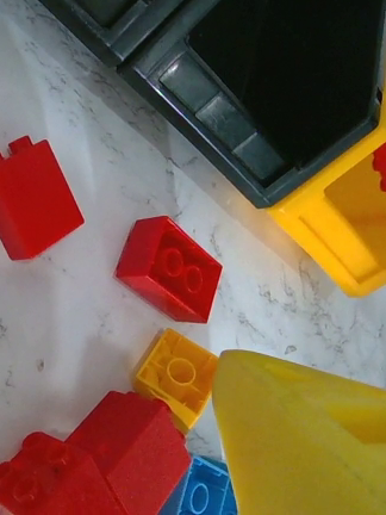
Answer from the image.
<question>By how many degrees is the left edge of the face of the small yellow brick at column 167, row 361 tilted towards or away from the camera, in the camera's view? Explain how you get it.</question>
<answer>Normal (right, down, forward): (0.16, -0.55, -0.82)
Result: 8 degrees towards.</answer>
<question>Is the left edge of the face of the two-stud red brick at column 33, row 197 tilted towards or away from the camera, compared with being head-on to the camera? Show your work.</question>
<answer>Normal (right, down, forward): (0.78, -0.05, -0.62)
Result: Towards.</answer>
